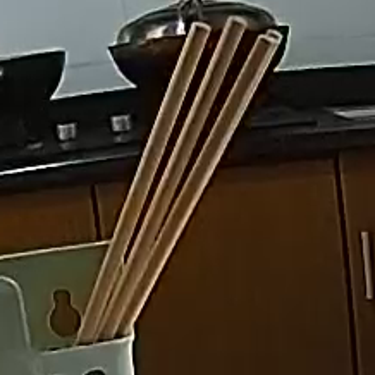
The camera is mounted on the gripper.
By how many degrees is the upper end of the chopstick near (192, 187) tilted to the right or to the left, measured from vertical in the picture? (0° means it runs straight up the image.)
right by 28 degrees

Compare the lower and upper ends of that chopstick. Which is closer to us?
upper

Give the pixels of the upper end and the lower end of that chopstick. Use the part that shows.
(275, 30) and (109, 345)

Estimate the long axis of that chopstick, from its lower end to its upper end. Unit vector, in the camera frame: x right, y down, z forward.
(0.44, -0.85, -0.29)

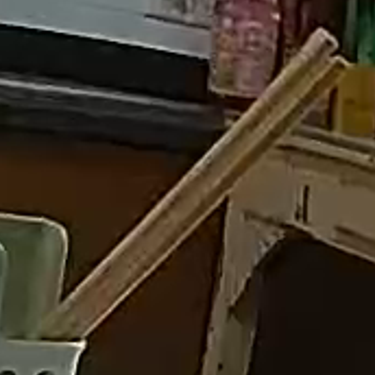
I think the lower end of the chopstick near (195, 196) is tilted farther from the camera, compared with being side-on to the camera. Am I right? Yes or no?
yes

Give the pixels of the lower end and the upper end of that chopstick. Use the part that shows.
(46, 345) and (339, 45)

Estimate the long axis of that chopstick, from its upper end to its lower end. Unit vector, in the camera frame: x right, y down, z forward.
(-0.70, 0.70, 0.16)

